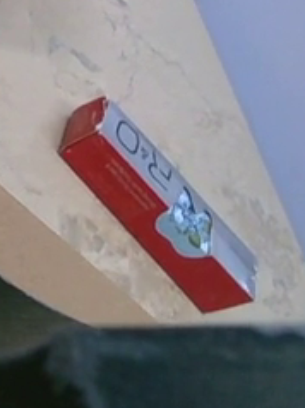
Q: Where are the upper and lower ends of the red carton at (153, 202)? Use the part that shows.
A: (73, 112) and (244, 305)
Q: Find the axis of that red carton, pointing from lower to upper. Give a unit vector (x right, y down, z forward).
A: [-0.55, -0.67, -0.49]
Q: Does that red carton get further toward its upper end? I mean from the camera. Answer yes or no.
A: no
